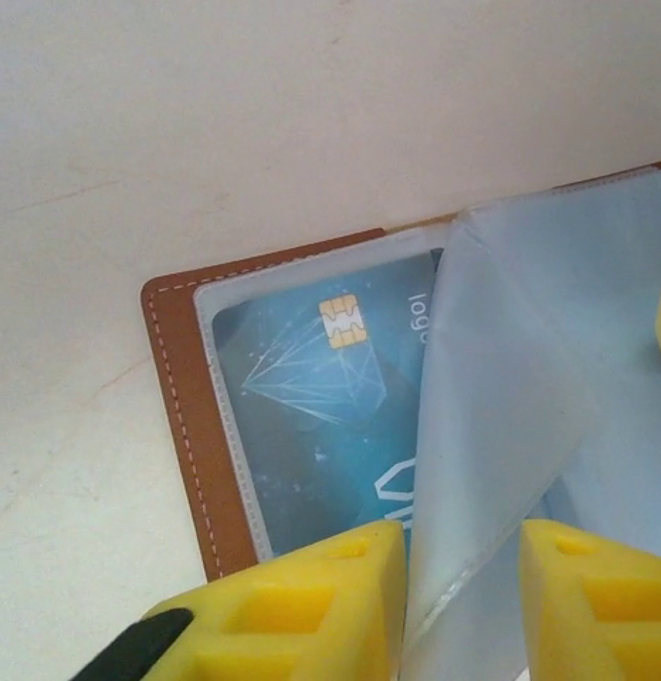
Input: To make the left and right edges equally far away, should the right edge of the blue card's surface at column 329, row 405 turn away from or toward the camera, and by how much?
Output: turn it away from the camera by 8 deg
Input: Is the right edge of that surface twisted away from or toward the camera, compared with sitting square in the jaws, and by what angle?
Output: away by 6 deg
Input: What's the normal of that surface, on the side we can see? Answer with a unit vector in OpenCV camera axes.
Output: (-0.13, -0.15, -0.98)
